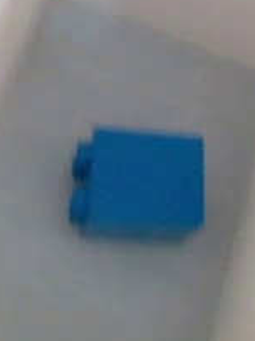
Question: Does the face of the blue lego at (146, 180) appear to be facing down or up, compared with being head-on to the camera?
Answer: up

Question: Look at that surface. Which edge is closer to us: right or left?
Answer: left

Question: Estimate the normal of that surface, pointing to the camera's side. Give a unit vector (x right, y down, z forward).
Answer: x=0.15, y=-0.30, z=-0.94

